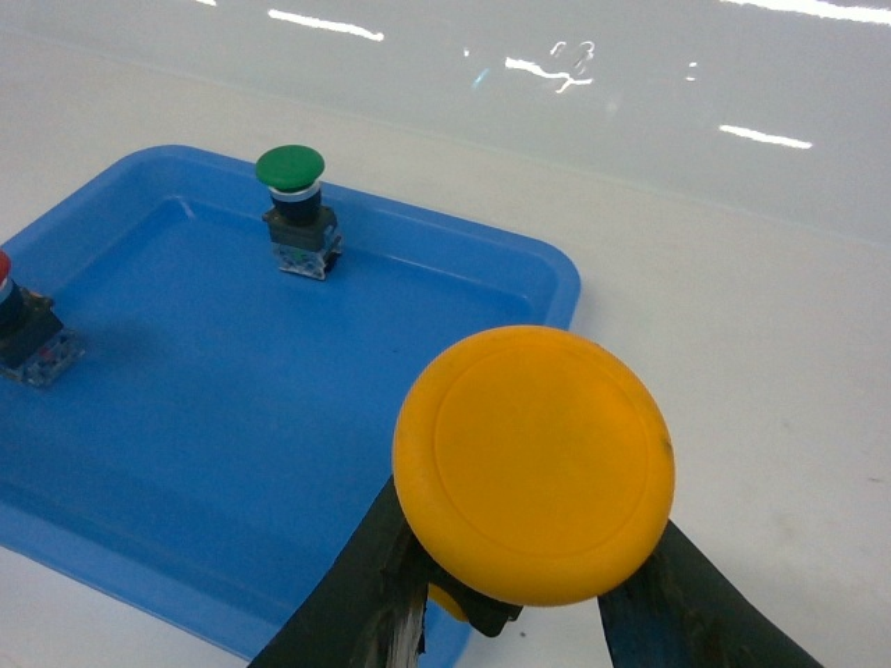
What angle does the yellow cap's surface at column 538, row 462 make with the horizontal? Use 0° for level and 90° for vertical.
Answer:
11 deg
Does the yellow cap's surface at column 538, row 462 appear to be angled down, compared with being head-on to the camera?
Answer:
No
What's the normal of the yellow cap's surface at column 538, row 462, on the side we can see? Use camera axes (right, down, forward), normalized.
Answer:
x=0.05, y=-0.51, z=-0.86
